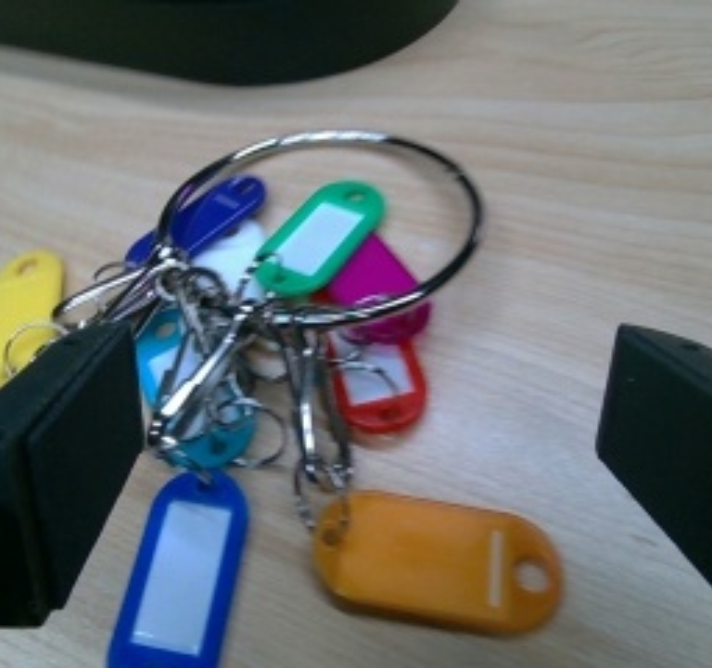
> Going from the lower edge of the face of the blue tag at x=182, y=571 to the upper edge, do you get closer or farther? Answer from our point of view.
Farther
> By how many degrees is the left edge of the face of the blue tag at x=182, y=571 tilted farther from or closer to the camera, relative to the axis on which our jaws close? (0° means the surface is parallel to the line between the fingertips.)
Farther from the camera by 6 degrees
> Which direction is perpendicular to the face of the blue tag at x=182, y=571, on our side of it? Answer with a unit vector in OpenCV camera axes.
(-0.05, -0.52, -0.85)
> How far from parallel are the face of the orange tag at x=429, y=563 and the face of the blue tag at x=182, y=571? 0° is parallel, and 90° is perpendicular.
3 degrees
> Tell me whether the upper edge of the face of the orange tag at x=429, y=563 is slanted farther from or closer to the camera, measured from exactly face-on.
Farther from the camera
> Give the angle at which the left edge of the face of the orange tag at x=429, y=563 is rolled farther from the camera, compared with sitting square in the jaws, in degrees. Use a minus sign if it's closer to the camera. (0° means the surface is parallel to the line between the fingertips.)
4
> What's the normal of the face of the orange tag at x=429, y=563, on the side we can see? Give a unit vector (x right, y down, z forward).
(-0.02, -0.49, -0.87)
